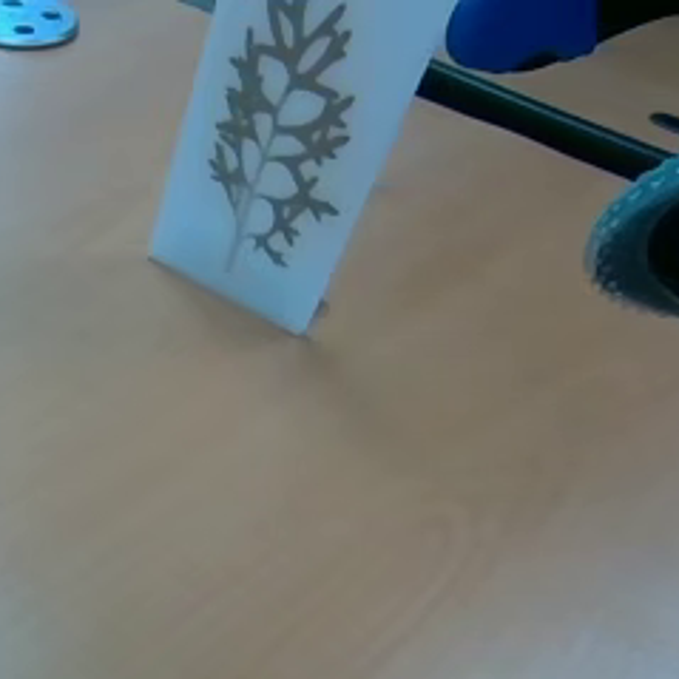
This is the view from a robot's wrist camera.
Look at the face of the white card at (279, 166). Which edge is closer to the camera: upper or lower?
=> Upper
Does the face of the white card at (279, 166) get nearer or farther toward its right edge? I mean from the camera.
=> Nearer
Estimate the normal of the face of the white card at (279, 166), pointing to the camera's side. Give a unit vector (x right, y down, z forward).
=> [-0.44, 0.39, -0.81]
